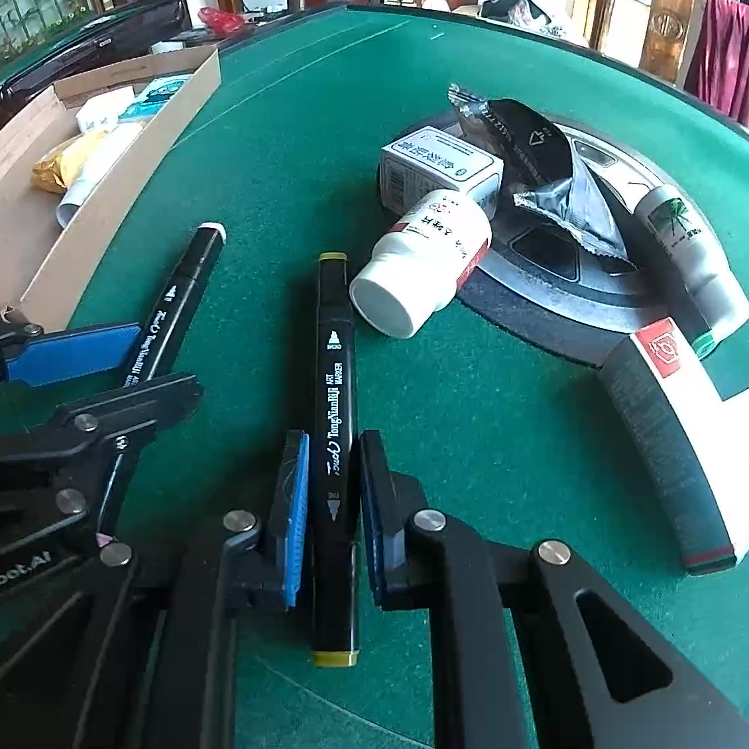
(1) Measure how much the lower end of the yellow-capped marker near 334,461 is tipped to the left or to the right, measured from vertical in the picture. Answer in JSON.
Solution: {"direction": "none", "degrees": 0}
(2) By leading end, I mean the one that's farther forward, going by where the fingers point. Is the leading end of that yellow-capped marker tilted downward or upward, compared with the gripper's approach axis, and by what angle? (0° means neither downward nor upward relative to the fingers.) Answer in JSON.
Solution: {"direction": "up", "degrees": 43}
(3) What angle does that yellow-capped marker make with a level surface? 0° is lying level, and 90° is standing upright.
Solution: 2 deg.
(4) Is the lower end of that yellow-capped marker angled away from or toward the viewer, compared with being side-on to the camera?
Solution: Toward.
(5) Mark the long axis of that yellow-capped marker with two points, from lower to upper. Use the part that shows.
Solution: 334,667 and 334,252
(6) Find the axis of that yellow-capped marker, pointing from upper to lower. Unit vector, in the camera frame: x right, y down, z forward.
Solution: (0.05, 0.89, -0.44)
